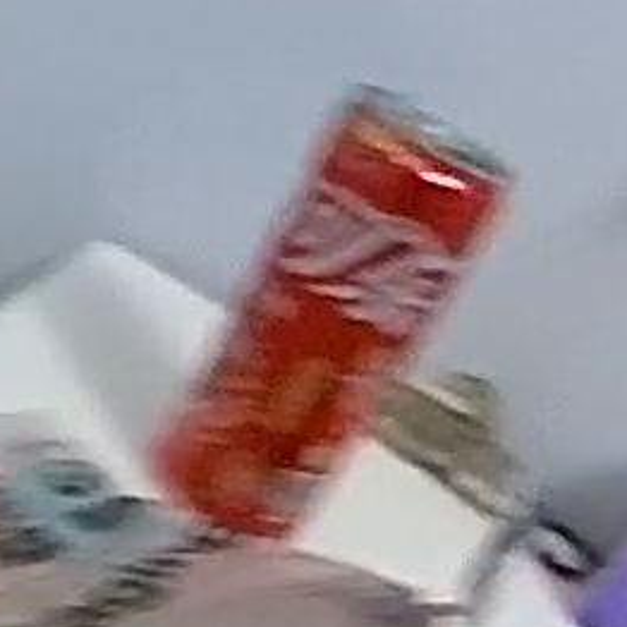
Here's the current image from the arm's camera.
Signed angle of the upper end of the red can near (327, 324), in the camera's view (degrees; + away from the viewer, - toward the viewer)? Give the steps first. Ends: upper (444, 128); lower (204, 518)
Axis, lower to upper (right, down, forward): x=0.51, y=-0.80, z=-0.31
Result: -19
